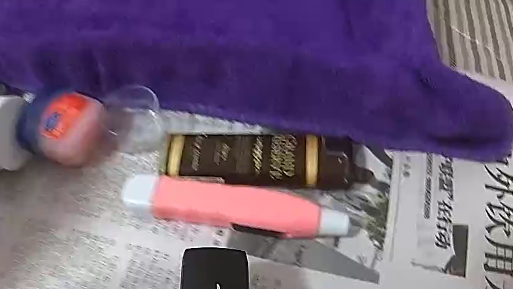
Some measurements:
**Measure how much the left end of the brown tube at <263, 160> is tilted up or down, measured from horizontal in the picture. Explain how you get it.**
Ends: left <160, 156>; right <366, 167>
Result: 3 degrees up.

